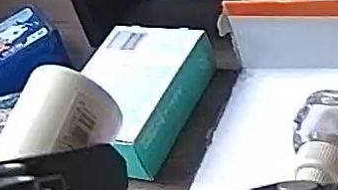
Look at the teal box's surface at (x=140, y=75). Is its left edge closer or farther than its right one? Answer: farther
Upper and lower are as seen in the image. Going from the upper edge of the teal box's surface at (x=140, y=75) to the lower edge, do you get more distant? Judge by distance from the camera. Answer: no
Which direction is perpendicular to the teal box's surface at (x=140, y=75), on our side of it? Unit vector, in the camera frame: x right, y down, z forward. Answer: x=-0.32, y=-0.74, z=-0.60
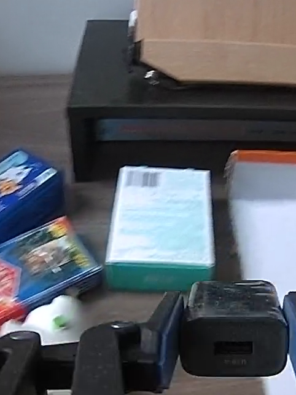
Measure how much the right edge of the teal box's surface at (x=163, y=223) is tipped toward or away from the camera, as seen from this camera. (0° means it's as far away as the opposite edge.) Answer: away from the camera by 2°
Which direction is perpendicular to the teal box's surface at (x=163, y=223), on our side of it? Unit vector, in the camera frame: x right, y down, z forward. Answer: x=0.01, y=-0.73, z=-0.68
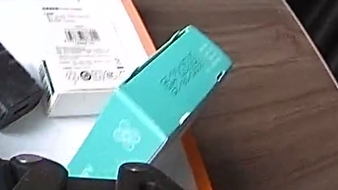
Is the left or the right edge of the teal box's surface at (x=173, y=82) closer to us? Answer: the left edge
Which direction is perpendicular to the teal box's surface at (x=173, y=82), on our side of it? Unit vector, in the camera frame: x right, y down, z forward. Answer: x=0.50, y=-0.59, z=-0.63
